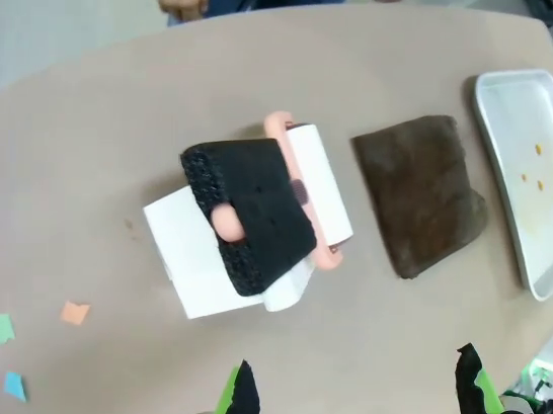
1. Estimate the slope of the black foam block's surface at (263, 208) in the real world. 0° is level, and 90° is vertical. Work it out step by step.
Normal (right, down, forward): x=0.83, y=-0.31, z=-0.46
Up: x=0.34, y=-0.10, z=-0.94
Result: 42°
